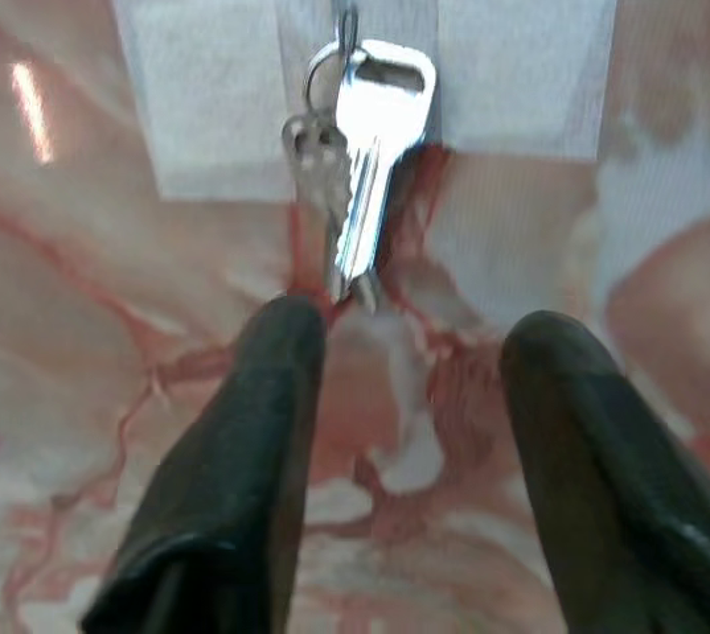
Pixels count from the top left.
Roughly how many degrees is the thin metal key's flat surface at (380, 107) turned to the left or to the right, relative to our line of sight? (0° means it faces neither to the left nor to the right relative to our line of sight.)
3 deg to the left
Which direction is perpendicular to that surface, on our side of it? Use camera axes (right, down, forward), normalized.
(-0.09, 0.15, -0.98)
